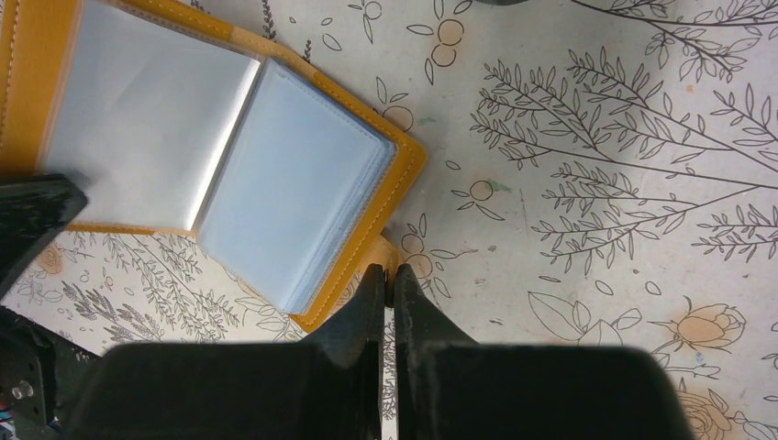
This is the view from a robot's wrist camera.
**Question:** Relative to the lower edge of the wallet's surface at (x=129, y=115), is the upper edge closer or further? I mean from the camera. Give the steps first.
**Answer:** Normal (right, down, forward): x=0.52, y=0.63, z=-0.57
Result: Closer.

